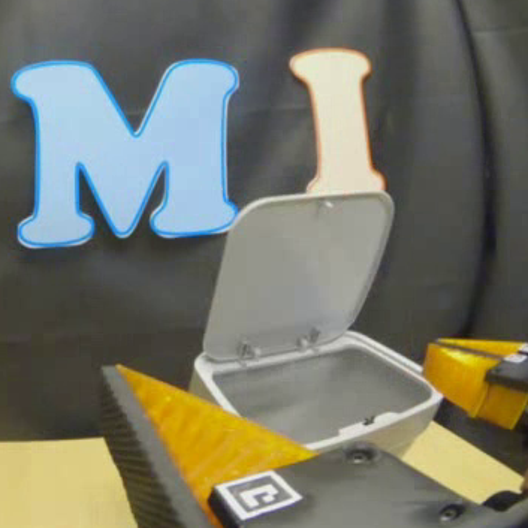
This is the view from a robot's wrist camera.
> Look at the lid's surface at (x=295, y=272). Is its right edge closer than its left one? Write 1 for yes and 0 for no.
0
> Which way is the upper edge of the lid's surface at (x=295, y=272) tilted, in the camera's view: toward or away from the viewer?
toward
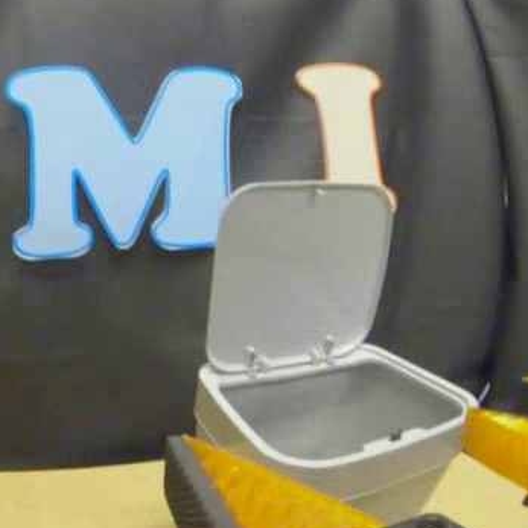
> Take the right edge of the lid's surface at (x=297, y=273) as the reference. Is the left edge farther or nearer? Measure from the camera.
nearer
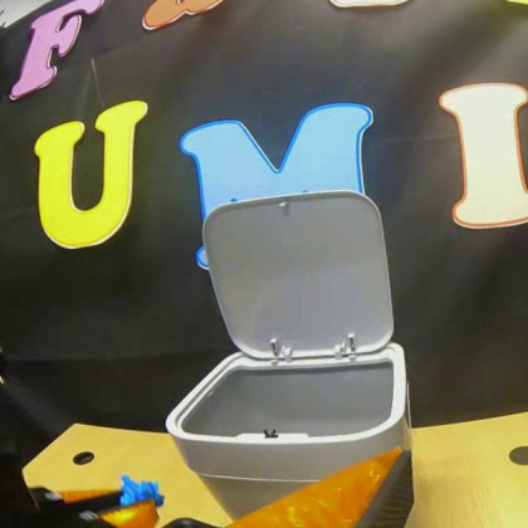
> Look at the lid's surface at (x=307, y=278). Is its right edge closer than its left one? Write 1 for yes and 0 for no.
1
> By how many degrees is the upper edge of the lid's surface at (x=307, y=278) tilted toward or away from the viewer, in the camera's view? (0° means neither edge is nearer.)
19° toward
